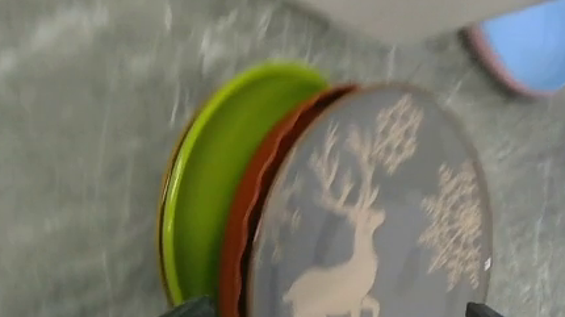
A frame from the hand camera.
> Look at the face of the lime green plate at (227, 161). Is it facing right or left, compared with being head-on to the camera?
right
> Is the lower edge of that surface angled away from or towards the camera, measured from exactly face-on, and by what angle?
2 degrees towards
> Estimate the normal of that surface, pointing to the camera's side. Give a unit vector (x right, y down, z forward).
x=0.73, y=-0.02, z=-0.69
